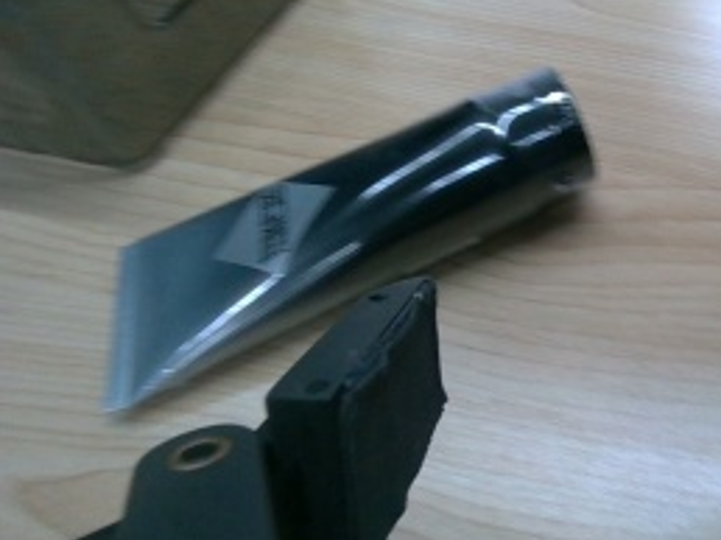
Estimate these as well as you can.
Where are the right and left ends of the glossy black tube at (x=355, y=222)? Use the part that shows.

(x=580, y=116) and (x=69, y=357)

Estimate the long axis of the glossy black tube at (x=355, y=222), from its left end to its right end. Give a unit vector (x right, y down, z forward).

(0.86, -0.44, -0.27)

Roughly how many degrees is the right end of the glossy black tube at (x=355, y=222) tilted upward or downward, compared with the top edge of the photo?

25° upward.

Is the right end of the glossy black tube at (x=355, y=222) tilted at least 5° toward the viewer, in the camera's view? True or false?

True.

